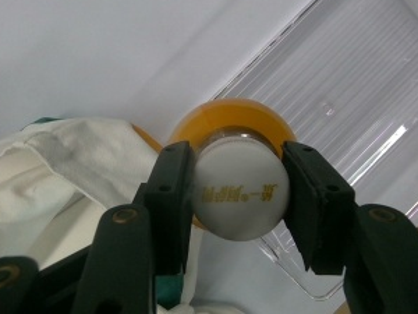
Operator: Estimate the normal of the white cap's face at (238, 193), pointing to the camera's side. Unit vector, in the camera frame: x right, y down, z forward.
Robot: x=0.01, y=0.15, z=-0.99
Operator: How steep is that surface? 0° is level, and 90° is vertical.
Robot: 5°
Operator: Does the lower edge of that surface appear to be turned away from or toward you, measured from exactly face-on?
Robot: Away
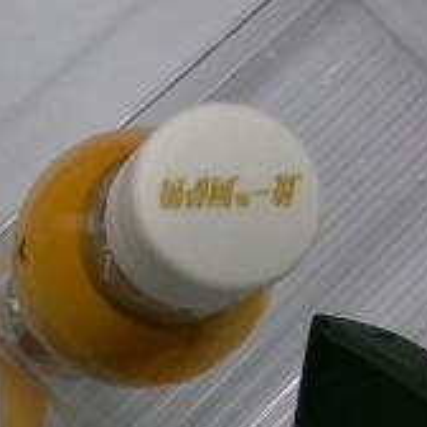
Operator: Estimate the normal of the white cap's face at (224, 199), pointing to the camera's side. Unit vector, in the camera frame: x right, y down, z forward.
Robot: x=0.36, y=-0.23, z=-0.91
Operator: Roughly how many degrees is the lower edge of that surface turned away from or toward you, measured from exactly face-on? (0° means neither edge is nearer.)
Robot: 16° toward
